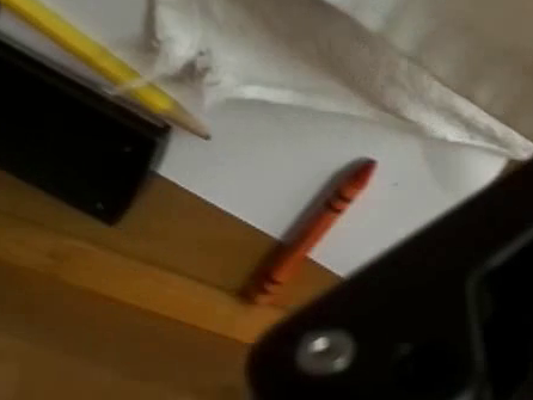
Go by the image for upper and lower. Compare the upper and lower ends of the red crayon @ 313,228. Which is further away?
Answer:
the lower end
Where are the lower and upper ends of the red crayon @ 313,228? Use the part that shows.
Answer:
249,302 and 372,159
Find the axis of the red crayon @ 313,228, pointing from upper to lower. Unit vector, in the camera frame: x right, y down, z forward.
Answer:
(-0.45, 0.58, 0.68)
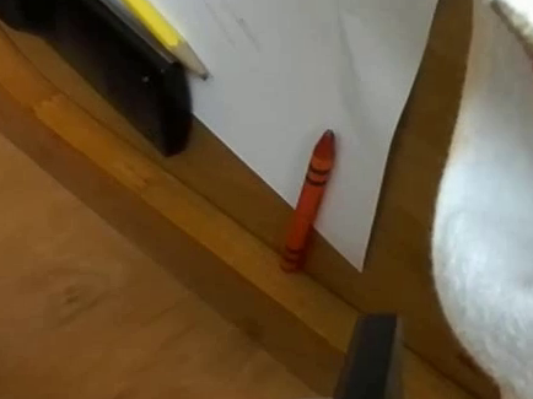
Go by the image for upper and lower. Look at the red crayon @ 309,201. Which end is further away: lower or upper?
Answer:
the lower end
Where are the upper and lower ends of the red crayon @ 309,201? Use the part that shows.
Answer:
330,130 and 288,272
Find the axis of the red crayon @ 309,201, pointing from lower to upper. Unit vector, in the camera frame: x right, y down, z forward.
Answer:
(0.15, -0.64, -0.76)
